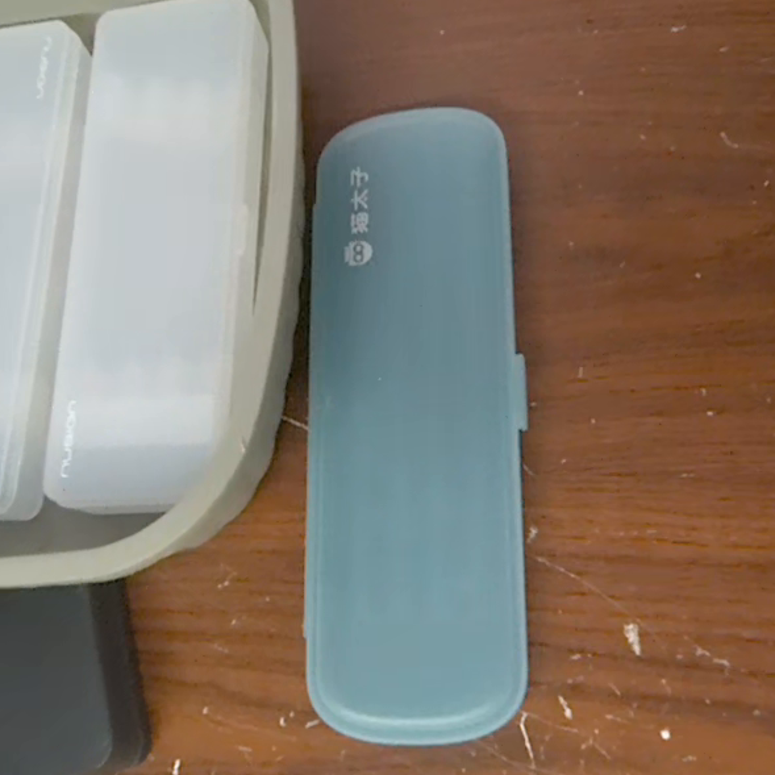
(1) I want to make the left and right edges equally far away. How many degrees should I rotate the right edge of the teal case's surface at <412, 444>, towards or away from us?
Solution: Turn it 8° away from us.
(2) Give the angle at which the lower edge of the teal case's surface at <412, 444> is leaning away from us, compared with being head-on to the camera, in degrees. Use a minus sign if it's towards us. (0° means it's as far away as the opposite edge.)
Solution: -16
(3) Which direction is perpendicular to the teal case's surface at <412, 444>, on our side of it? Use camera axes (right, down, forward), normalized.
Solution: [-0.16, -0.32, -0.93]
